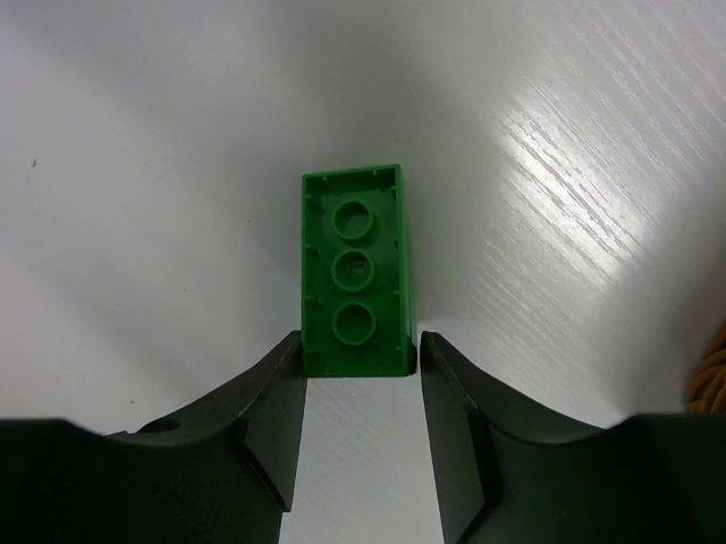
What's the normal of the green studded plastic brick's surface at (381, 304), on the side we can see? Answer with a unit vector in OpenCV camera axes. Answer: (-0.20, -0.13, -0.97)
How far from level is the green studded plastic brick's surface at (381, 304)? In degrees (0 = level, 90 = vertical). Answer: 27°
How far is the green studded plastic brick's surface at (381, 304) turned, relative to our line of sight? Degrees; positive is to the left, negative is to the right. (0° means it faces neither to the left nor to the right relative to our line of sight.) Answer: 9
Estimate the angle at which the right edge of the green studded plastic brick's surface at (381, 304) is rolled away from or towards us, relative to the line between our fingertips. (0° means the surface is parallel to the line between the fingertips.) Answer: 11° towards us
